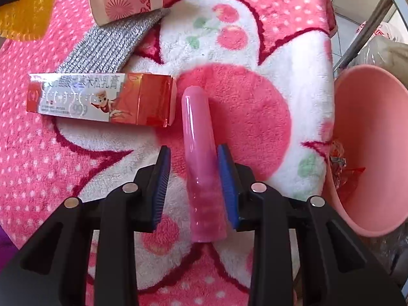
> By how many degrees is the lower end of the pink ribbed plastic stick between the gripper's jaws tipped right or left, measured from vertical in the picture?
Right by 5 degrees
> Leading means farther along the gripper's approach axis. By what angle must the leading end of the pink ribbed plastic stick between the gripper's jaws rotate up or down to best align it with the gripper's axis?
Turn it down by 45 degrees
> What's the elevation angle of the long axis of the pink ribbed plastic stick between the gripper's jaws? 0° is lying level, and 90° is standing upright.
5 degrees
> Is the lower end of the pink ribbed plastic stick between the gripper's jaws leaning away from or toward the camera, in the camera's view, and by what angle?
Toward the camera by 14 degrees
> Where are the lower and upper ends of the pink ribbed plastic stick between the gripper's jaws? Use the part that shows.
(208, 241) and (194, 85)
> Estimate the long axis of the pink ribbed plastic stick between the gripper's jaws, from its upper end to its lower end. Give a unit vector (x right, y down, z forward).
x=0.10, y=0.96, z=-0.26
